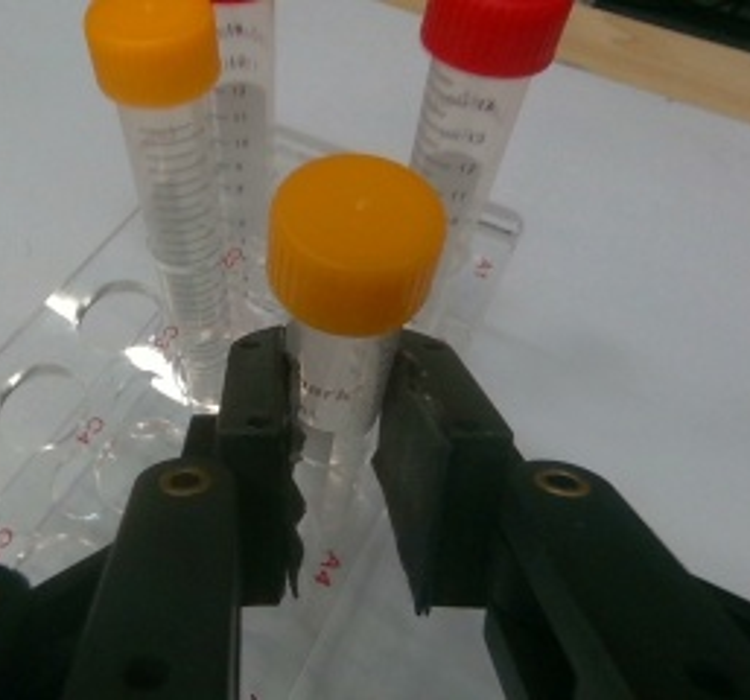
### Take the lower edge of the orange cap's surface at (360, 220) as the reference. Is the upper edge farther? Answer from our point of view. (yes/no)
Yes.

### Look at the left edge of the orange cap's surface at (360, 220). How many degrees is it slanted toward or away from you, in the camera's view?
Toward me by 9 degrees.

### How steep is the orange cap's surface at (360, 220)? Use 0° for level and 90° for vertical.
2 degrees.

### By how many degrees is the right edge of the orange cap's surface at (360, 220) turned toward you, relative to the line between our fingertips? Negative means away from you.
0

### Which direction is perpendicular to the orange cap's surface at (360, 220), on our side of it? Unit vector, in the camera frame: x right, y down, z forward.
x=0.14, y=-0.53, z=-0.83

